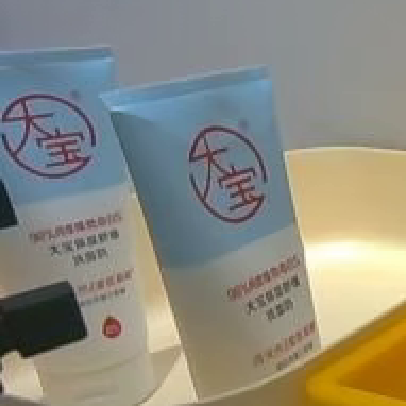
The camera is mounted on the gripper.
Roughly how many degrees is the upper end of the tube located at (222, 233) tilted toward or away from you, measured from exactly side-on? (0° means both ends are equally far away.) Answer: 7° toward
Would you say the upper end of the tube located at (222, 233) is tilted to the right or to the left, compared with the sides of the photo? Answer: Left
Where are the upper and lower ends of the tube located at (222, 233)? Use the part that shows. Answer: (175, 76) and (266, 381)
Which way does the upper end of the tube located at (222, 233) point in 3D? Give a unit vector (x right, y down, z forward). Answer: [-0.24, -0.97, -0.09]
